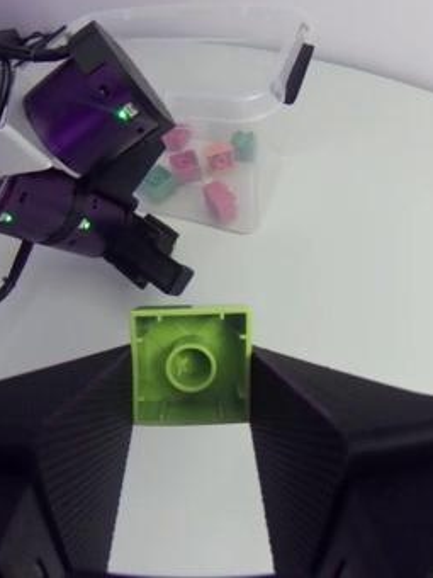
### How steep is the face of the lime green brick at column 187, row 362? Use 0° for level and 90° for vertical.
30 degrees

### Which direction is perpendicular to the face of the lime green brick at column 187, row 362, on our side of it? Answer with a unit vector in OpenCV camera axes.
(0.07, -0.03, -1.00)

